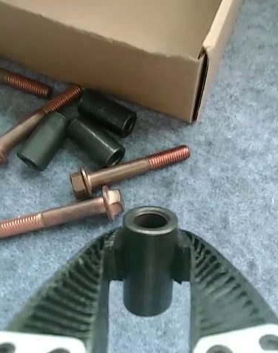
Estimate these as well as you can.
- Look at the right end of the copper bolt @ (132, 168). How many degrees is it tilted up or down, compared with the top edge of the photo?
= 17° up
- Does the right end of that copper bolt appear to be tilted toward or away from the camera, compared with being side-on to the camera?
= away
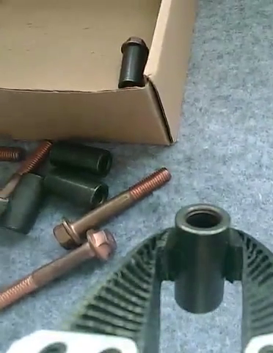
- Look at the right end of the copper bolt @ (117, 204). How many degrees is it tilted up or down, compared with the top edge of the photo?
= 32° up
